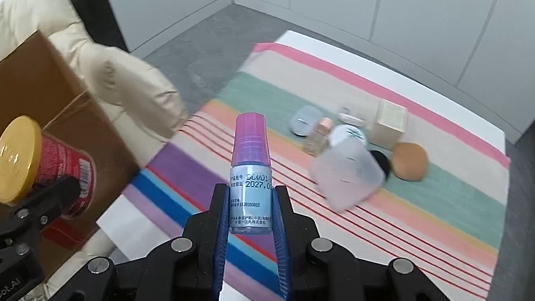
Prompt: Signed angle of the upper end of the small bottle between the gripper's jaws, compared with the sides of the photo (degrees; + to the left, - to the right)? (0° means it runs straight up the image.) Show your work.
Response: Ends: upper (250, 112); lower (248, 234)
Result: -1

